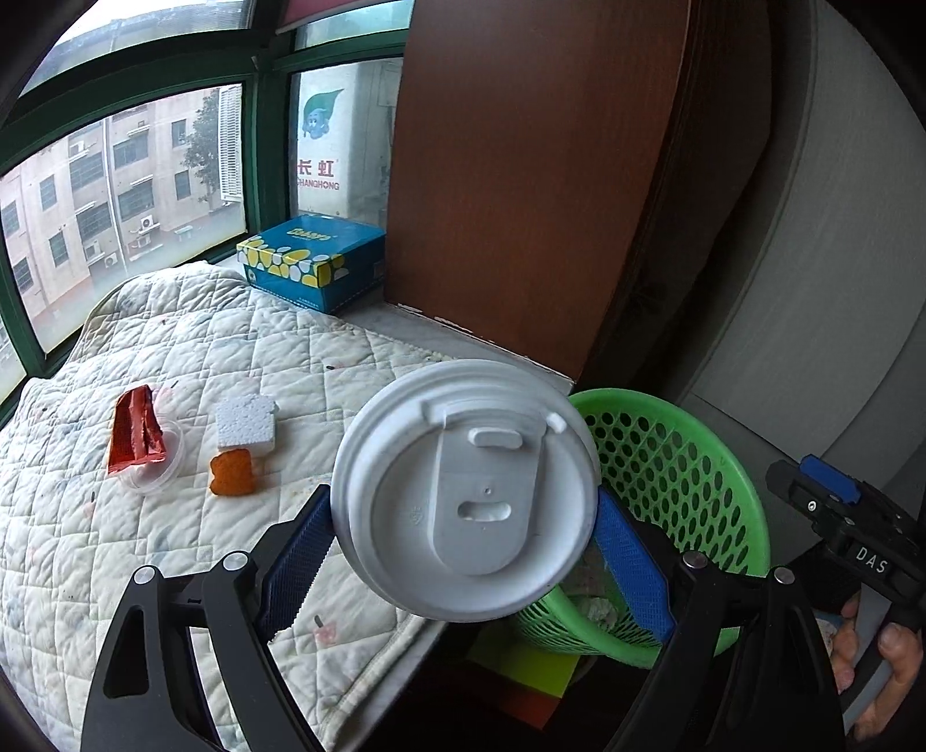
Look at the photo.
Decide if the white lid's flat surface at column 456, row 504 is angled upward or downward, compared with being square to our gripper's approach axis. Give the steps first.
Normal (right, down, forward): (0.14, 0.03, -0.99)
Fingers: (-0.01, -0.22, 0.98)
Result: Upward
